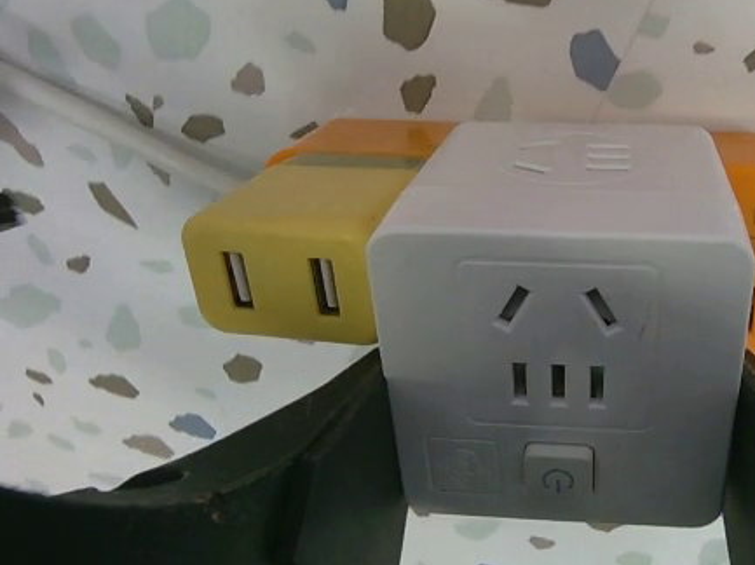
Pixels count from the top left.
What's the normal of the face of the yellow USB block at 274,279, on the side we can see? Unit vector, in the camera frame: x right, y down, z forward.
x=-0.39, y=0.44, z=-0.81
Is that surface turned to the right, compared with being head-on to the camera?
no
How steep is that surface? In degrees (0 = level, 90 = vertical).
5°
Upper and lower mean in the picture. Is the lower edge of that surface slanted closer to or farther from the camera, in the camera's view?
farther
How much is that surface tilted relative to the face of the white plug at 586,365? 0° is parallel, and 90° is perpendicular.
5°
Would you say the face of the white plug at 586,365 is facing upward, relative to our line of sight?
no
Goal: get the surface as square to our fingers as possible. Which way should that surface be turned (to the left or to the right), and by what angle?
turn it right by 4°
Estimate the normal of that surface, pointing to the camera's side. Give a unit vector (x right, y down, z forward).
x=-0.31, y=0.46, z=-0.83
